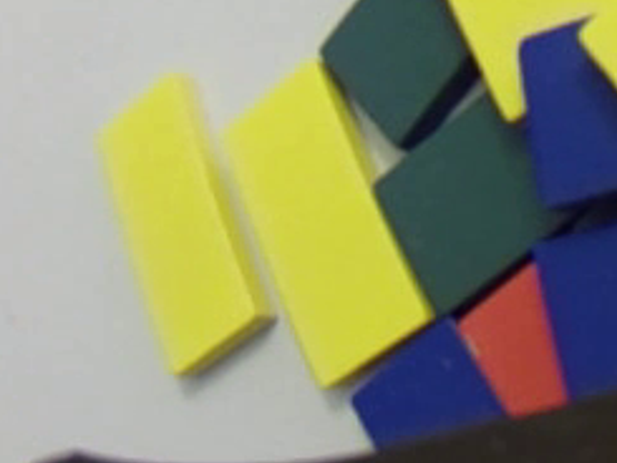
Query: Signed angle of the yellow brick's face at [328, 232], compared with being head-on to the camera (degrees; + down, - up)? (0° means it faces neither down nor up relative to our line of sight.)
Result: -5
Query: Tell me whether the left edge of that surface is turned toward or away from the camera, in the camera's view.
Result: away
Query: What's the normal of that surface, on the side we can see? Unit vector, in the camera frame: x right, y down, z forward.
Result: (-0.60, -0.07, -0.80)
